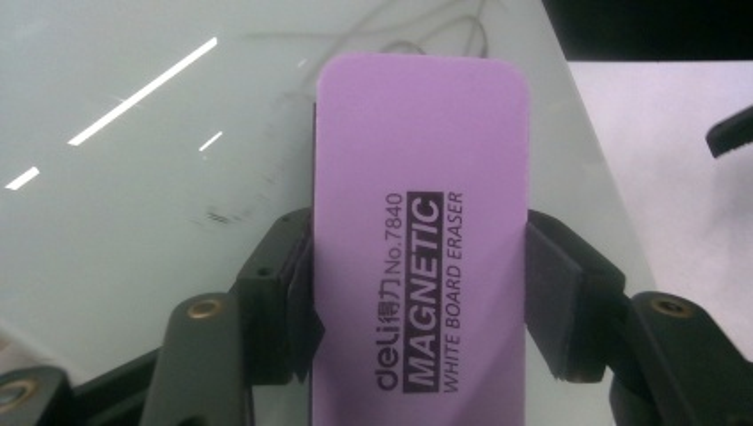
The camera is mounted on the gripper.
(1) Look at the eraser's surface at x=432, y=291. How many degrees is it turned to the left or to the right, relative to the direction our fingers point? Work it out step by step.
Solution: Normal (right, down, forward): x=0.06, y=-0.08, z=-1.00
Fingers: x=0.00, y=-0.30, z=0.95
Result: Right by 4 degrees
